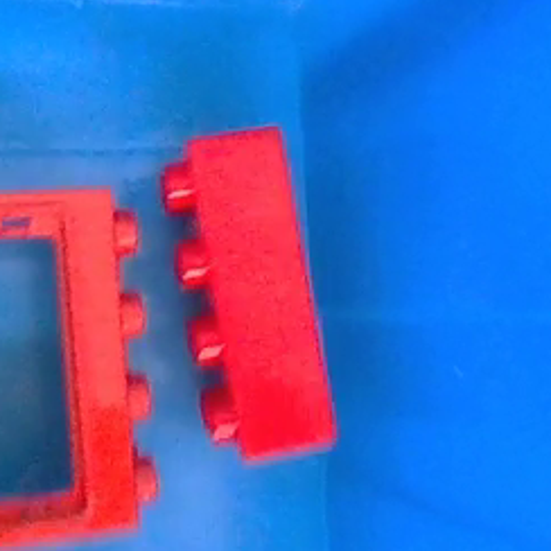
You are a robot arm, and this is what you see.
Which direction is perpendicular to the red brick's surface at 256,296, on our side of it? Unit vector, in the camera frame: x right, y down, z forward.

(0.20, -0.06, -0.98)

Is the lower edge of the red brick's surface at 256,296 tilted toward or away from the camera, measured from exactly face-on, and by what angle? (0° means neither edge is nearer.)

toward by 2 degrees

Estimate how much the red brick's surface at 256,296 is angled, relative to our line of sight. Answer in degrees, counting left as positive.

-10

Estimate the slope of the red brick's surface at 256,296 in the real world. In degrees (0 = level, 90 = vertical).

8 degrees

